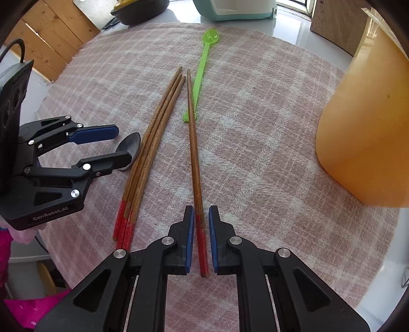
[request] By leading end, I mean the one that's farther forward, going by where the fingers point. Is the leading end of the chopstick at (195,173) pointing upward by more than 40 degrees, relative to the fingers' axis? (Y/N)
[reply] Y
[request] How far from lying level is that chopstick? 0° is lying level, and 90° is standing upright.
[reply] 0 degrees
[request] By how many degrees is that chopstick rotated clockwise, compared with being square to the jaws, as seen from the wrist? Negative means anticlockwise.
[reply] -6
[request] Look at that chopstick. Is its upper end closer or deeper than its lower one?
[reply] deeper
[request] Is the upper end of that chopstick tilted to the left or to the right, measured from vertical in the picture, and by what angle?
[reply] 4 degrees left
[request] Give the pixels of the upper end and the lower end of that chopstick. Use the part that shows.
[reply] (188,69) and (204,277)
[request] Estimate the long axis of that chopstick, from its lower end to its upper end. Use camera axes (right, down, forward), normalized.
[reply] [-0.09, -0.97, 0.23]
